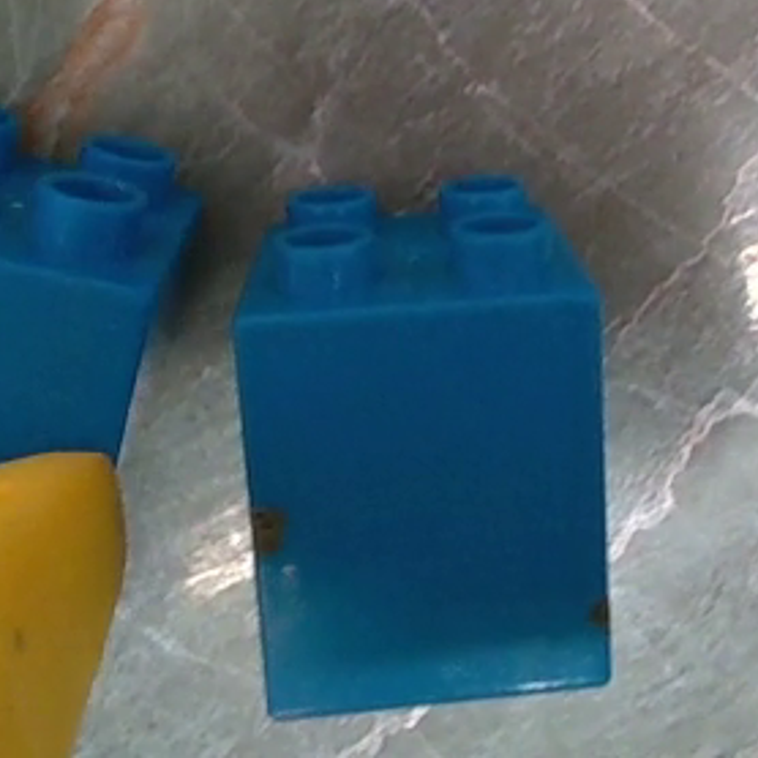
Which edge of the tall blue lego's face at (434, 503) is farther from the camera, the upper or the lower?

lower

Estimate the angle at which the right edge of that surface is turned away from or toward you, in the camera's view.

away by 3 degrees

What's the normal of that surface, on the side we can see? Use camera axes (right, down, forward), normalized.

(0.00, 0.38, -0.92)

